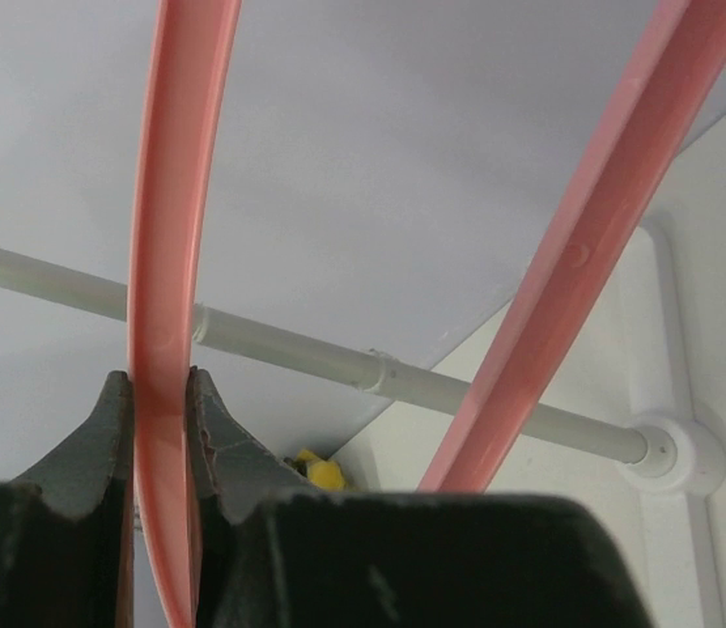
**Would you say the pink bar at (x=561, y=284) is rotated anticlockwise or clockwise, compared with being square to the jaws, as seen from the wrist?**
clockwise

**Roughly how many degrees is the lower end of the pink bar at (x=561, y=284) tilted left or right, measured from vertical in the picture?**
left by 28 degrees

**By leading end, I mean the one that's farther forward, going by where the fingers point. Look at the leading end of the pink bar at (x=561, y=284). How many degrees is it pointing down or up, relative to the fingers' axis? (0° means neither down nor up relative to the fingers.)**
up by 59 degrees

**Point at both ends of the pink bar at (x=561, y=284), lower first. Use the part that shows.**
(x=446, y=502) and (x=715, y=0)

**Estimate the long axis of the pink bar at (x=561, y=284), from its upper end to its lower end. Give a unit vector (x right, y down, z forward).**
(-0.35, 0.91, 0.23)

